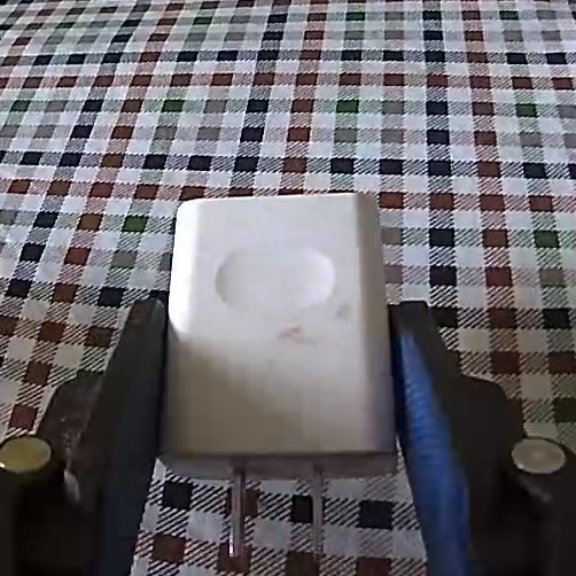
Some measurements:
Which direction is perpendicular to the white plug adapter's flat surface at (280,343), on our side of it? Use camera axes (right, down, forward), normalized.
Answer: x=-0.09, y=-0.41, z=-0.91
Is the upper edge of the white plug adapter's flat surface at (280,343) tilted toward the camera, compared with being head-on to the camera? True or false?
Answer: false
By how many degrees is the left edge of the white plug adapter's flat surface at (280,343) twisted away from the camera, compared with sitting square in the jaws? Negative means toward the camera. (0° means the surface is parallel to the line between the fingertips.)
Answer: 6
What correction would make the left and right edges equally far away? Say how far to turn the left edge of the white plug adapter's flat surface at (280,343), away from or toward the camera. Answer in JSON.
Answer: {"turn": "toward", "degrees": 6}
